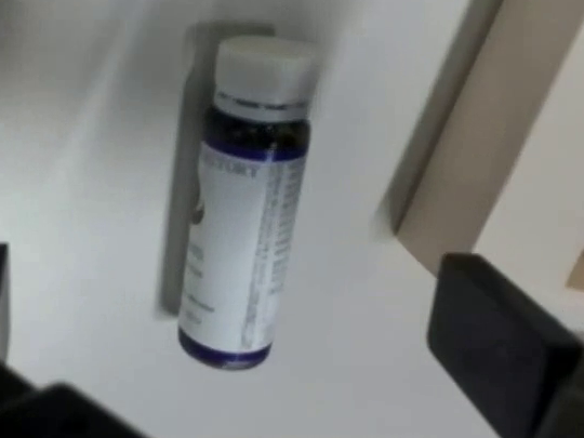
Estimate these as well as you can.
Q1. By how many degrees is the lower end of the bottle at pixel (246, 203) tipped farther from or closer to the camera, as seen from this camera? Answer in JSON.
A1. {"direction": "farther", "degrees": 21}

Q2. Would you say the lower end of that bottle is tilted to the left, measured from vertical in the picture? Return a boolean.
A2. true

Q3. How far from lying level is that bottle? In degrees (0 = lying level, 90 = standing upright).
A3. 2 degrees

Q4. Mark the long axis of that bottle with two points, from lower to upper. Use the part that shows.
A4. (216, 367) and (275, 37)

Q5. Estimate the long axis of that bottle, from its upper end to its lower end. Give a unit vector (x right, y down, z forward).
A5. x=-0.18, y=0.92, z=0.36

